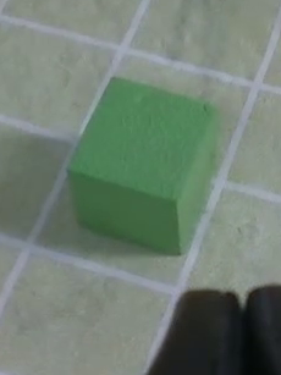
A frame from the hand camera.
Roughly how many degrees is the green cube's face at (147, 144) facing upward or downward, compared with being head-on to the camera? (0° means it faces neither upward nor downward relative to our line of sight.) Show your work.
Normal (right, down, forward): x=-0.03, y=-0.51, z=-0.86
Result: 33° up
